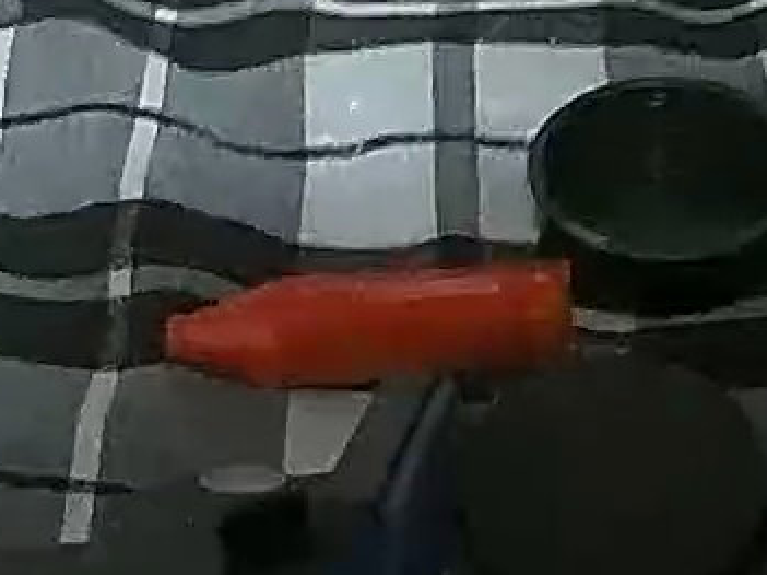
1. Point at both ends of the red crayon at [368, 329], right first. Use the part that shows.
[574, 306] and [162, 348]
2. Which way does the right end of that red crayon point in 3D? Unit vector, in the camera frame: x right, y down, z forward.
[0.99, -0.11, -0.03]
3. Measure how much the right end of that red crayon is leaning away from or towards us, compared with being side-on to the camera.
towards by 2 deg
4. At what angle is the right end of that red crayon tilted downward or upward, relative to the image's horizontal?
up by 6 deg
